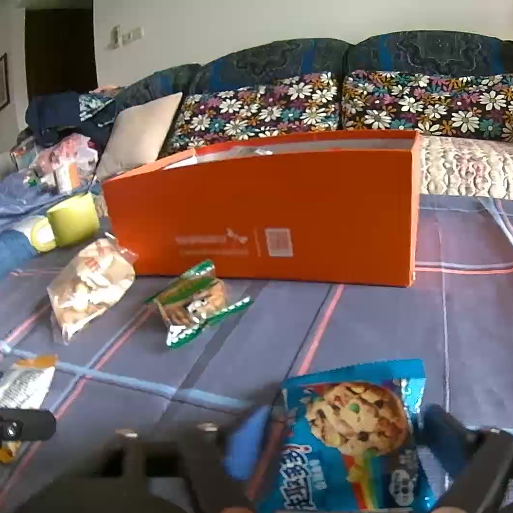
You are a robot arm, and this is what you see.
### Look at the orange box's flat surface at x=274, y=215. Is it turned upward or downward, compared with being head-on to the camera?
down

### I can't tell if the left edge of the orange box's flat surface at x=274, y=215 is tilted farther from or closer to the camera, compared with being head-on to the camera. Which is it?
farther

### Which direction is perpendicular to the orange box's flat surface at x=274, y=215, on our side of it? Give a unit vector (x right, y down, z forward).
x=-0.41, y=0.42, z=-0.81

